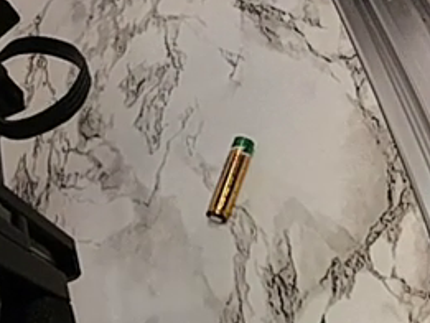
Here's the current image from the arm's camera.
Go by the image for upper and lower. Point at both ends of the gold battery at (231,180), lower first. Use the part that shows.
(215,221) and (248,138)
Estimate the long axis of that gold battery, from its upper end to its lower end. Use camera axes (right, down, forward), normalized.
x=-0.35, y=0.88, z=-0.33
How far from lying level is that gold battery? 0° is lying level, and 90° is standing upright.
2°.
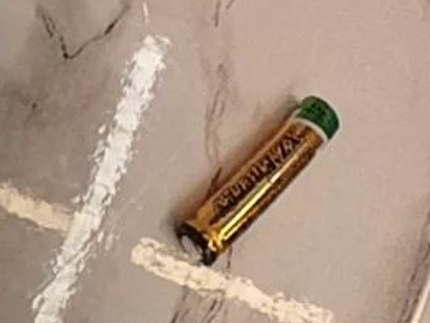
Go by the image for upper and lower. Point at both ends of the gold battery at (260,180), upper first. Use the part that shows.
(329,105) and (186,250)
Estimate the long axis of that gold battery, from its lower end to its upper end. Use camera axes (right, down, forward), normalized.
x=0.69, y=-0.61, z=0.40
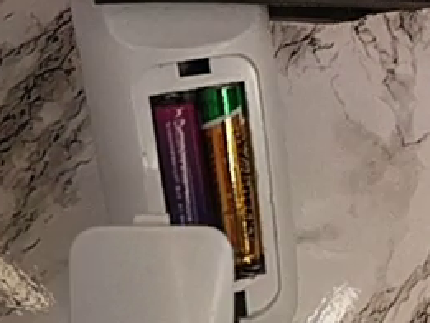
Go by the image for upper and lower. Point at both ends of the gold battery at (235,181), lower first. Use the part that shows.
(250,275) and (218,86)
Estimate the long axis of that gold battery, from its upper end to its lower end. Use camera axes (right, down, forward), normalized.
x=0.18, y=0.97, z=0.16
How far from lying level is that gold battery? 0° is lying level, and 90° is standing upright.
22°.
